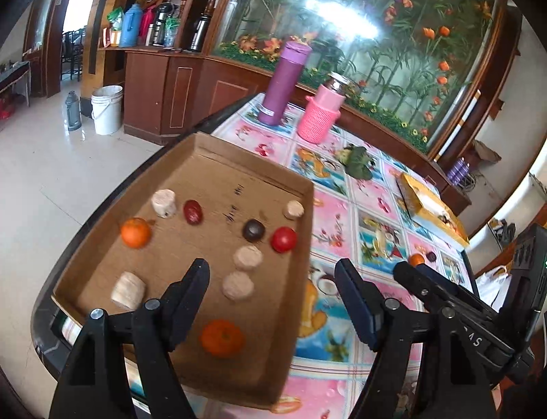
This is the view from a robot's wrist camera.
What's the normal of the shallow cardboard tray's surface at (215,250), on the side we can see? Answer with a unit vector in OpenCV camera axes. x=0.34, y=-0.65, z=-0.68
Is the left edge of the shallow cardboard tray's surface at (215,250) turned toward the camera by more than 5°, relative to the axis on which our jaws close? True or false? true
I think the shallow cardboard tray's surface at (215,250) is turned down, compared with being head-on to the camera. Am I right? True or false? false
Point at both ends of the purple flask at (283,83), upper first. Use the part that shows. (300,42) and (266,124)
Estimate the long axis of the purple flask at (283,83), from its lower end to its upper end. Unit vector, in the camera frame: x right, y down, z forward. x=0.34, y=-0.67, z=-0.66
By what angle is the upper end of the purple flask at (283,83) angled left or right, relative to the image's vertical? 23° right
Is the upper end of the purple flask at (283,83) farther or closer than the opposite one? closer
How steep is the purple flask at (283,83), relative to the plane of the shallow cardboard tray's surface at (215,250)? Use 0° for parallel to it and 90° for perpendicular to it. 88°
